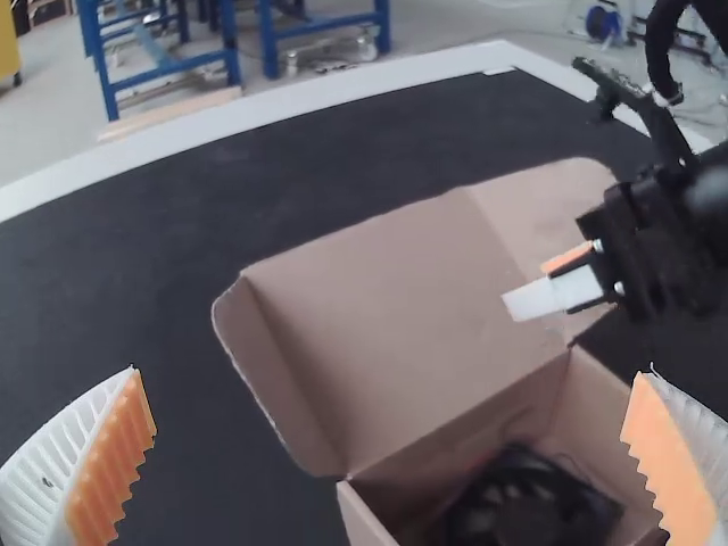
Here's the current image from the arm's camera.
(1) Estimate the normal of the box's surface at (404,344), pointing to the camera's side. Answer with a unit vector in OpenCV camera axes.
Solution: x=0.23, y=-0.37, z=-0.90
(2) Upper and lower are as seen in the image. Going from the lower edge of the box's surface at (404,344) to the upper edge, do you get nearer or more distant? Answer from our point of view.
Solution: More distant
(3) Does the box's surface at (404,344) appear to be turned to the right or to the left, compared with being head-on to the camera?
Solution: Right
